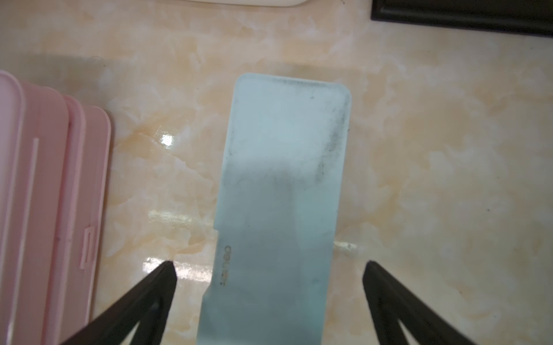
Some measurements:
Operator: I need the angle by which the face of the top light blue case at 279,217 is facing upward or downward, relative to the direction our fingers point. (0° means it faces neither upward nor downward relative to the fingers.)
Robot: 30 degrees up
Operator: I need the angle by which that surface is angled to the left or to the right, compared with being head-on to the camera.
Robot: 0 degrees
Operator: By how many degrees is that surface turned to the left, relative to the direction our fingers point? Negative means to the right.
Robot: 3
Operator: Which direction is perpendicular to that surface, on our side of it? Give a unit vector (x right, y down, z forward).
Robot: (-0.01, -0.03, -1.00)
